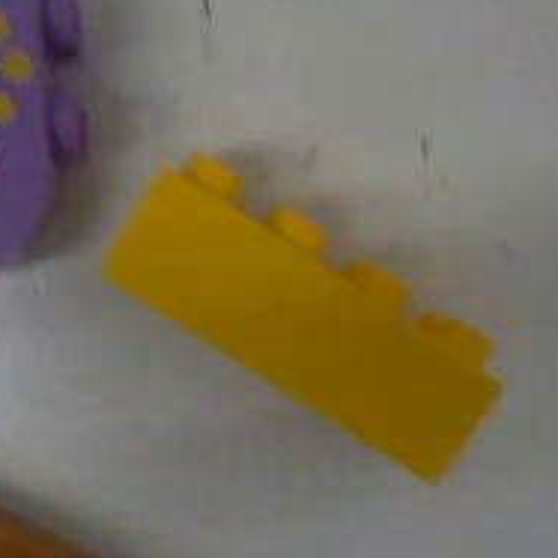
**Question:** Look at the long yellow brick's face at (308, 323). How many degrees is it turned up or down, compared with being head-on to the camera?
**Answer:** Down by 3 degrees.

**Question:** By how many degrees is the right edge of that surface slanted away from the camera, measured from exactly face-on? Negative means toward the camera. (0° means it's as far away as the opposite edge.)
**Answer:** 6

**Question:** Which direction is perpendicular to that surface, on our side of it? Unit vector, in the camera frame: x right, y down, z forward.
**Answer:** [0.09, 0.01, -1.00]

